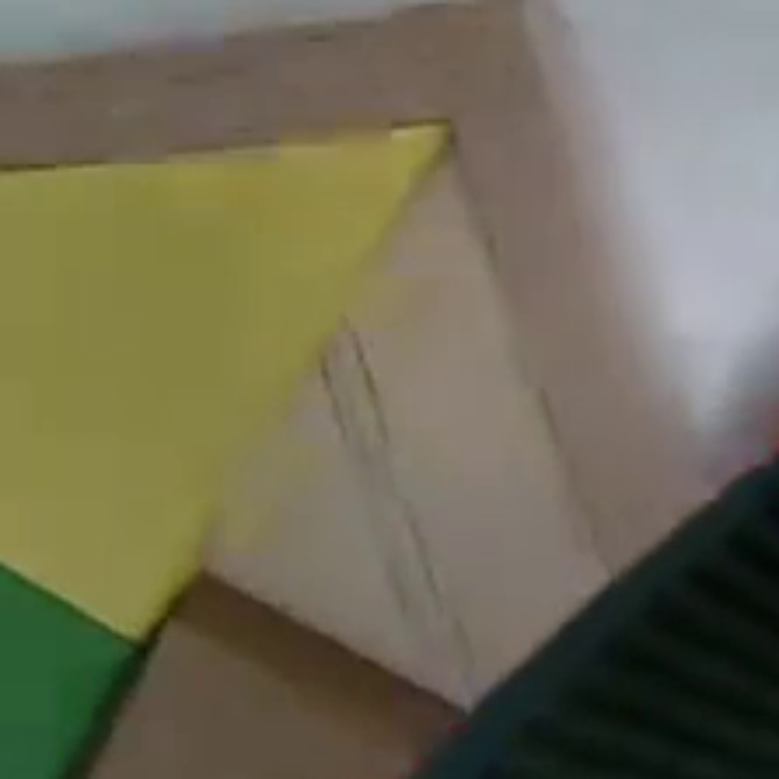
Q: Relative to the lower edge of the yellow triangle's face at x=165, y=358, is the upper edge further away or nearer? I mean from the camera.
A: Nearer
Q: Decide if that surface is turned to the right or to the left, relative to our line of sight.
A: Left
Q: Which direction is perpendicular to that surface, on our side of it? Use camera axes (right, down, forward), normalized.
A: (-0.42, 0.44, -0.79)
